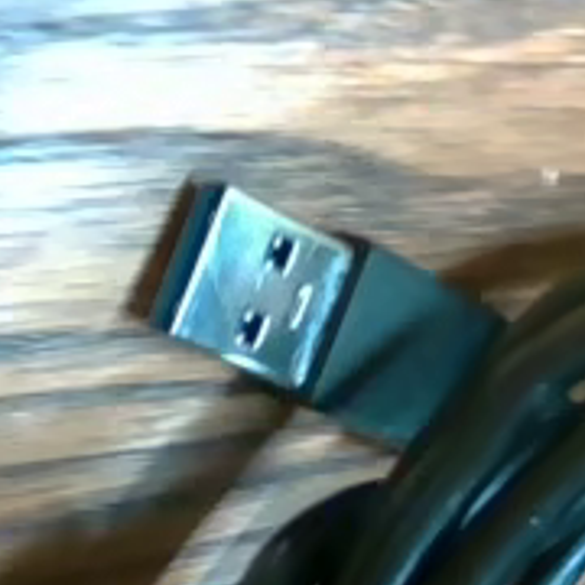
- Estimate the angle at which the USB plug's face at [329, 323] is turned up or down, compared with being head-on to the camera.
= Down by 18°
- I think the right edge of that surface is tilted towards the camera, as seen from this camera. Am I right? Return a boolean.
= False
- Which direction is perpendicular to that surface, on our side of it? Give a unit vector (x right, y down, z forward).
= (0.47, 0.24, -0.85)
